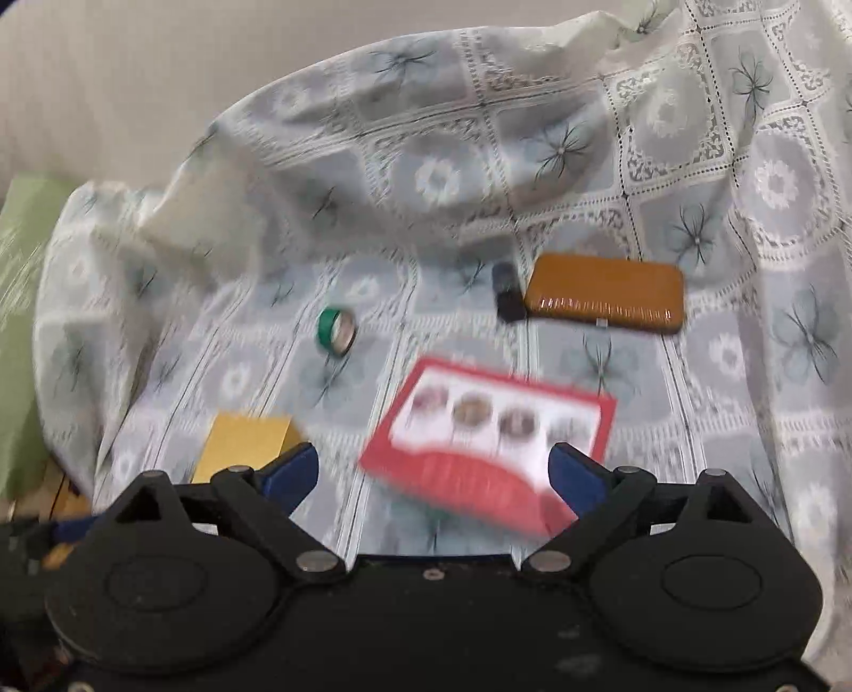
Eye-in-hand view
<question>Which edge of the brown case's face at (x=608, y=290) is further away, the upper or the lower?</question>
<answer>upper</answer>
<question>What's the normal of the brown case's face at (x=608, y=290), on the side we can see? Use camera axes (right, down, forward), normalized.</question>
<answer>[-0.34, -0.54, -0.76]</answer>
